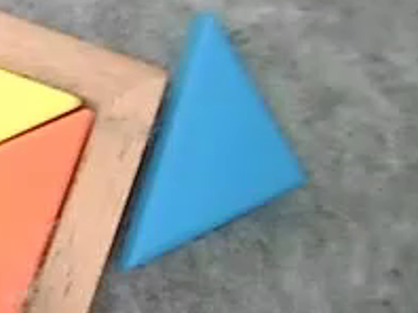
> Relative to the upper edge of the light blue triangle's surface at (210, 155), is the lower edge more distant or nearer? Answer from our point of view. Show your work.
Normal (right, down, forward): x=0.36, y=-0.15, z=-0.92
Result: Nearer.
